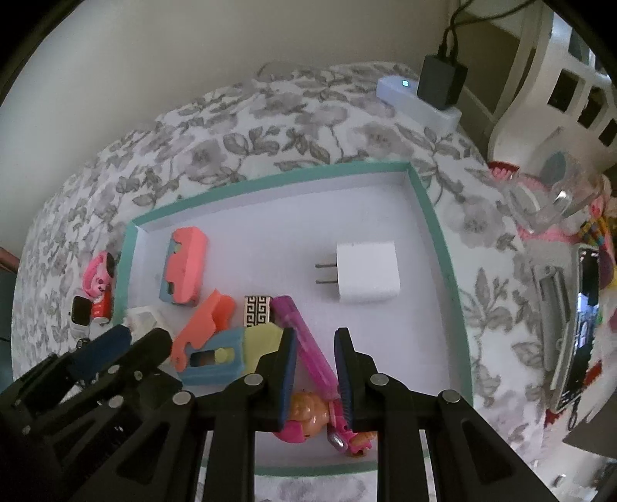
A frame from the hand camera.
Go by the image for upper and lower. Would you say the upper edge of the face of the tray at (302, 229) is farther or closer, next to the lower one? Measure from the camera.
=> Farther
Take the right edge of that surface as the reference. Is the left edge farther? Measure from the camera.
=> Yes
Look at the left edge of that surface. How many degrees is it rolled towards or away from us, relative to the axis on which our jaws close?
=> Away from us by 6°
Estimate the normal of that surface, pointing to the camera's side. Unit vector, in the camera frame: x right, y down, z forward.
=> x=-0.13, y=-0.38, z=-0.92
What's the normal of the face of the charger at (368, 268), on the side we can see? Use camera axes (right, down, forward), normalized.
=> x=-0.13, y=-0.36, z=-0.92
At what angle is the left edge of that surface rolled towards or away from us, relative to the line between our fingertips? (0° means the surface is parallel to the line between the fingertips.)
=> Away from us by 7°
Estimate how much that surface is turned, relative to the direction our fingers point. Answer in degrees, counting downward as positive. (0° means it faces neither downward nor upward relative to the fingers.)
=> -31
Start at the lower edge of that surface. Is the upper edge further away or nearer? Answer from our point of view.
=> Further away
